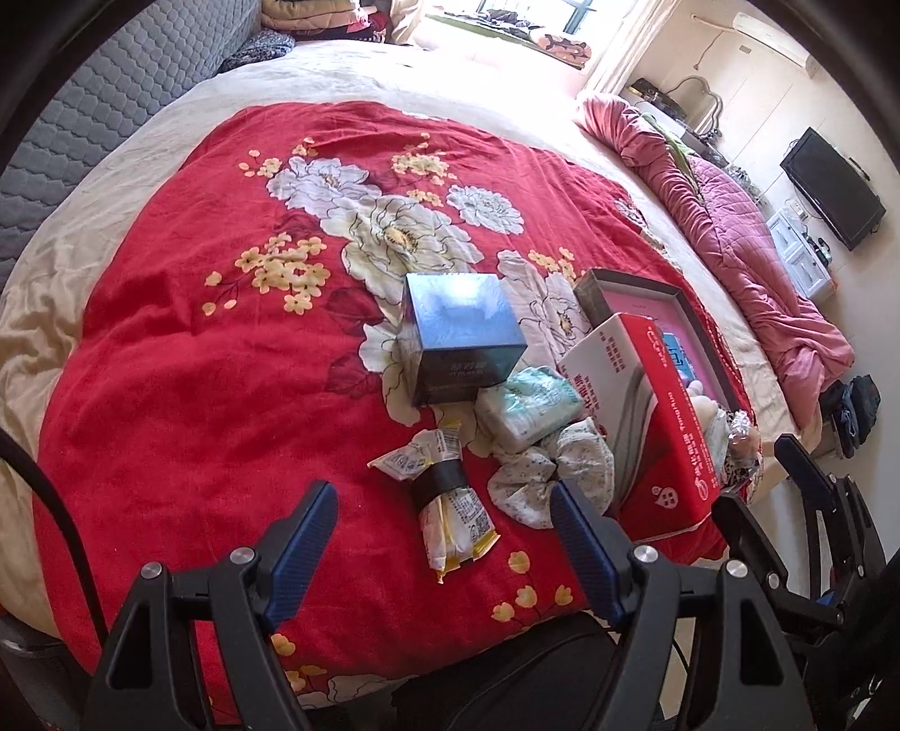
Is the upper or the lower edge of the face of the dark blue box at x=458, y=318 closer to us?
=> lower
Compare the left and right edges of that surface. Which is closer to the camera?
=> left
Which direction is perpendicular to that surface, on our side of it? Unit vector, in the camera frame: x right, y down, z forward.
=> (0.21, -0.55, -0.81)
